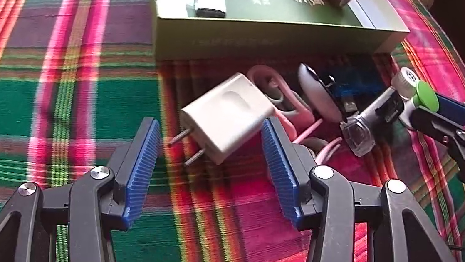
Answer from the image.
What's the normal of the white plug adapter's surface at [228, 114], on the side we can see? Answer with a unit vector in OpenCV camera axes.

x=0.24, y=-0.34, z=-0.91

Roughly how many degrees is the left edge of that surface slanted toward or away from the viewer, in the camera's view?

14 degrees toward.

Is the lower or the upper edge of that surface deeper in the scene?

Upper.

